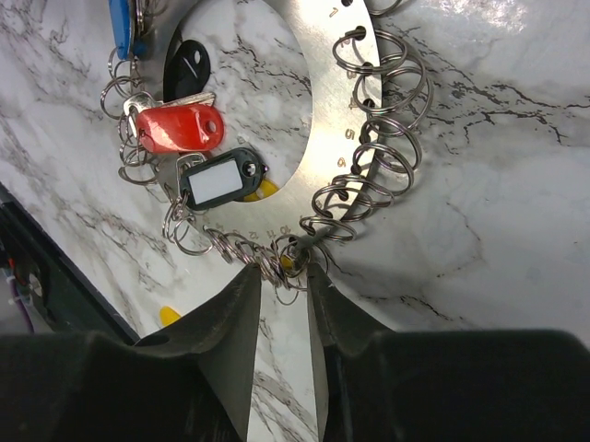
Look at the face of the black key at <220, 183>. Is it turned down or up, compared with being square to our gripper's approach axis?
up

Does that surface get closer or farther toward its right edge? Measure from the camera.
closer

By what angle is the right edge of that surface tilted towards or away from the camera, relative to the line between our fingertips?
towards the camera by 25°

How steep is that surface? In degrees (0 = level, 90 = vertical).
14°

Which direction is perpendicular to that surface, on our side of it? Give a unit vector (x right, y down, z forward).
x=-0.43, y=0.17, z=-0.89

